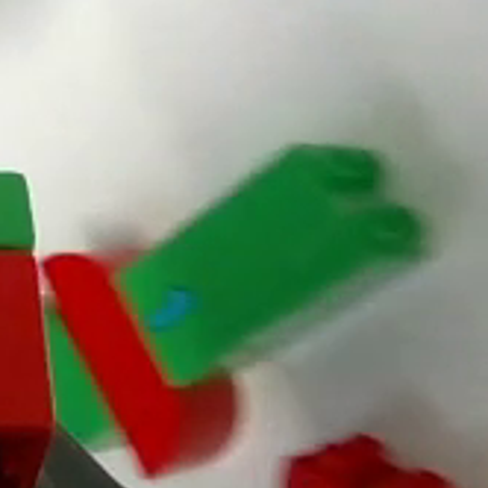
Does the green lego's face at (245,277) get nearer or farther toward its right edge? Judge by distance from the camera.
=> Nearer.
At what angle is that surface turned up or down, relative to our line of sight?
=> 3 degrees down.
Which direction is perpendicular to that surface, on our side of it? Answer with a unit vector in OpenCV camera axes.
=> x=-0.45, y=0.03, z=-0.89
